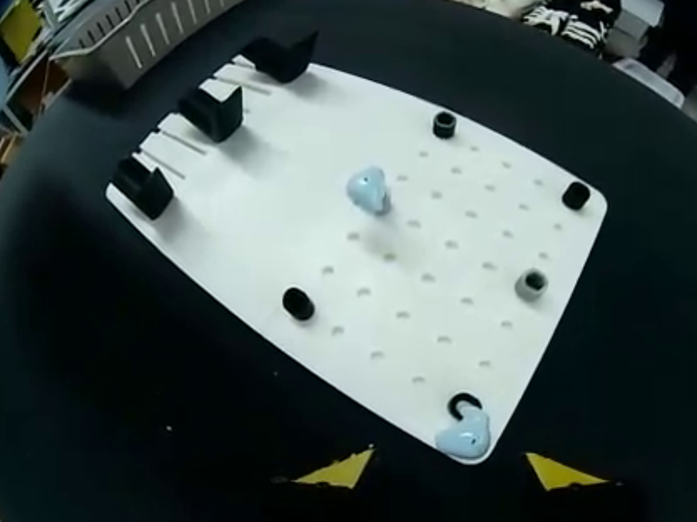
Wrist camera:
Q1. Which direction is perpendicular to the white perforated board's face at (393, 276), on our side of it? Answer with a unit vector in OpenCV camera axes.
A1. [-0.16, -0.40, -0.90]

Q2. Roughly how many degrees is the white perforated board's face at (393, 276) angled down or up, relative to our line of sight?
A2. 21° up

